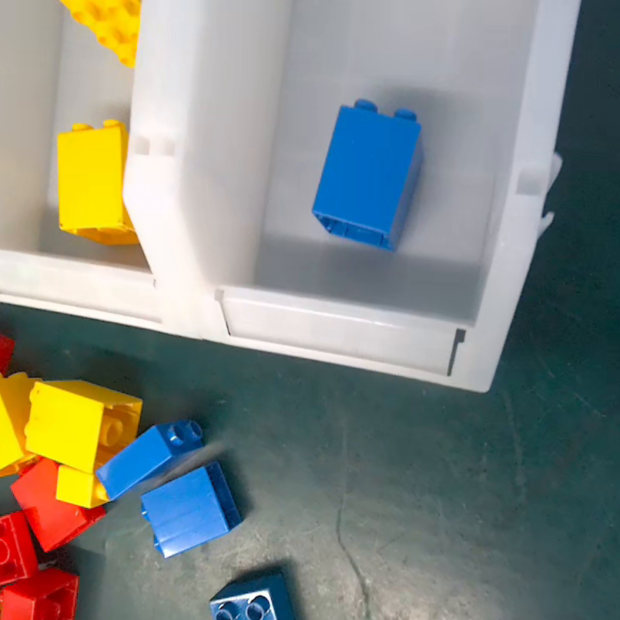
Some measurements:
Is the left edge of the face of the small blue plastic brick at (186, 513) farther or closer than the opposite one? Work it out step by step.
Normal (right, down, forward): (-0.23, -0.10, -0.97)
Result: farther

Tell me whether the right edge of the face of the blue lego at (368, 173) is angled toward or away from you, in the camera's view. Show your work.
Normal (right, down, forward): (-0.24, -0.13, -0.96)
Result: toward me

